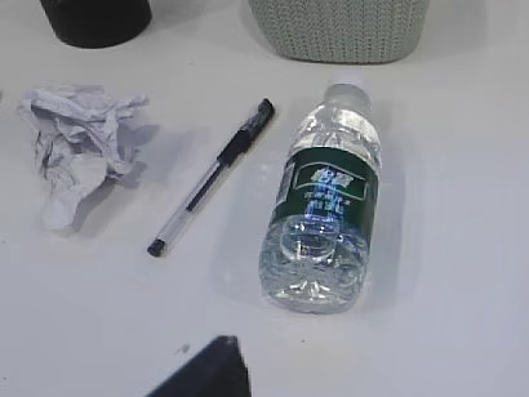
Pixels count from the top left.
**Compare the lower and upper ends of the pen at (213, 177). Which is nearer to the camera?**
The lower end

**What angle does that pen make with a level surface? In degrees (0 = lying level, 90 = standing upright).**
4 degrees

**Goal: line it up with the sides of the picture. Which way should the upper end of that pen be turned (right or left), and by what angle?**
Turn it left by 38 degrees

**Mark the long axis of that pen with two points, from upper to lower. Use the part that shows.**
(271, 102) and (152, 255)

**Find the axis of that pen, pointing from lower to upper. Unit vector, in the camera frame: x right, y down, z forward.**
[0.51, -0.74, 0.44]

